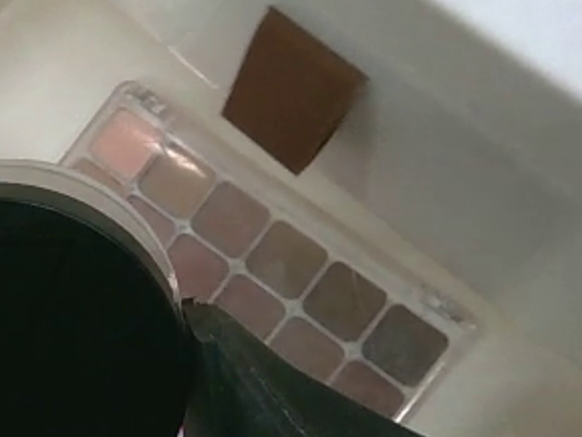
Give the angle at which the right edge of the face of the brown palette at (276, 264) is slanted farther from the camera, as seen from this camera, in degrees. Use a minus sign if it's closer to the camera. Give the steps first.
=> Normal (right, down, forward): (0.07, -0.17, -0.98)
Result: 3
